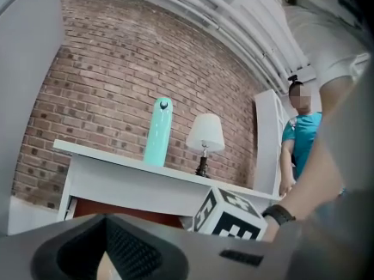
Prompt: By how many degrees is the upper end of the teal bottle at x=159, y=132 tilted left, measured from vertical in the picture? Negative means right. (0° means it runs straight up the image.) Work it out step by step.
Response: Ends: upper x=165, y=97; lower x=152, y=165
Result: -10

